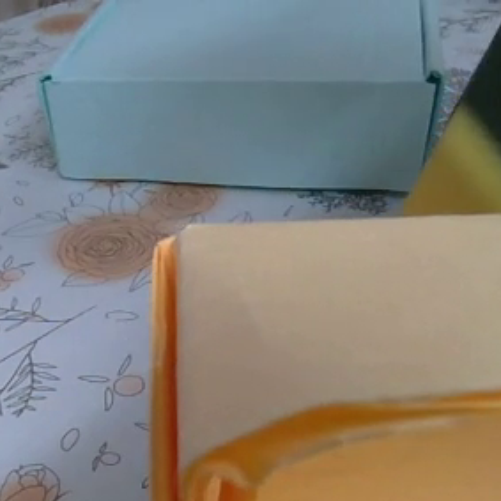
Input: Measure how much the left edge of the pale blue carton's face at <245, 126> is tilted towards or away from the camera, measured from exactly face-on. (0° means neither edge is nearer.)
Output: away from the camera by 9 degrees
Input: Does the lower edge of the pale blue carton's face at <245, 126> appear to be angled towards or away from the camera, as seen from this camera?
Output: away from the camera
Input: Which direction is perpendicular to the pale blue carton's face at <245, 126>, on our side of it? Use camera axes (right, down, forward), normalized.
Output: x=-0.14, y=0.48, z=-0.86
